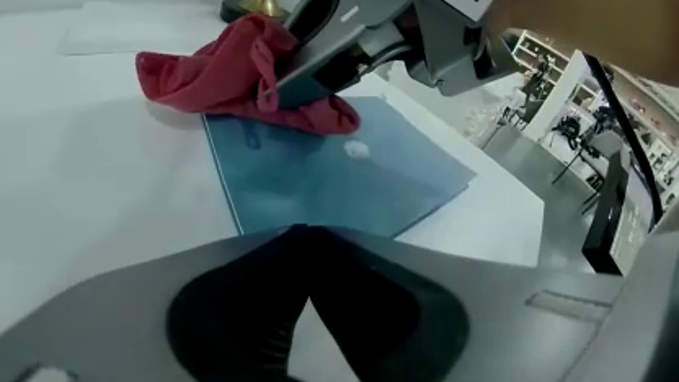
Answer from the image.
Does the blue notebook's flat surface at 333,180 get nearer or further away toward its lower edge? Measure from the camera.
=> Nearer.
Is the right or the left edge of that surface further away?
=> Right.
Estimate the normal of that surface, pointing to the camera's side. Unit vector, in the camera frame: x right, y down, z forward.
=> (0.38, -0.62, -0.69)
